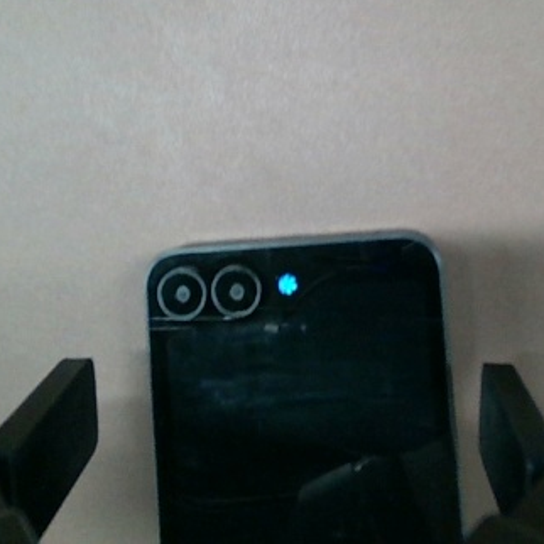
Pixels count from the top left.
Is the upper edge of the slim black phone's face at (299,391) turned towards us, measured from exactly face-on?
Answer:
yes
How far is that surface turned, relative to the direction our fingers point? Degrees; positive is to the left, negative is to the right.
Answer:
5
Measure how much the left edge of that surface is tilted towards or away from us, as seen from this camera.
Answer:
7 deg away
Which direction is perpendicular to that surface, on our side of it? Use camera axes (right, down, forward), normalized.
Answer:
x=-0.17, y=0.11, z=-0.98
